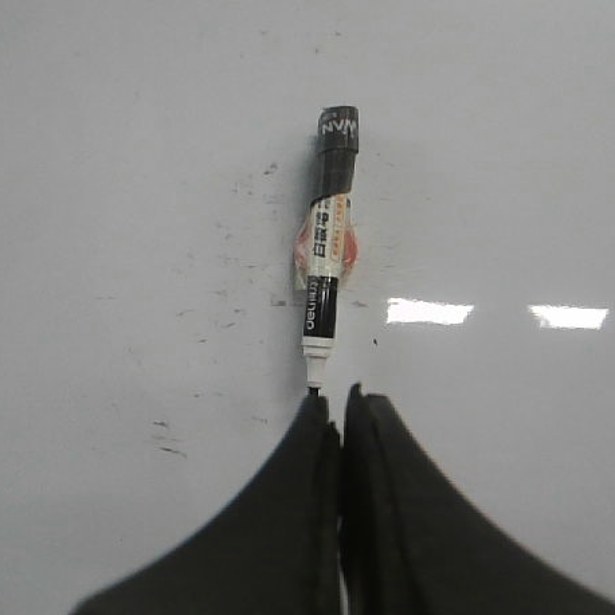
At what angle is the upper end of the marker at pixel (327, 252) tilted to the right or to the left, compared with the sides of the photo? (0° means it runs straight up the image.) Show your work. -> Ends: upper (341, 105); lower (313, 394)
Result: Right by 6°.
